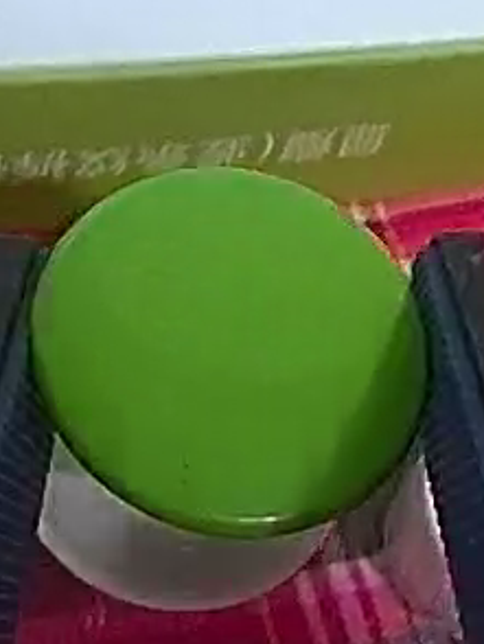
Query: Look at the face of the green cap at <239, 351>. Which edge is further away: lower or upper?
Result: the upper edge
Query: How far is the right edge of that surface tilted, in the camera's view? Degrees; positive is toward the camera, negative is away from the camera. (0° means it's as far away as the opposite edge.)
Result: -8
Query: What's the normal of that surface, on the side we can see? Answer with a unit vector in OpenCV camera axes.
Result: [0.12, -0.43, -0.89]
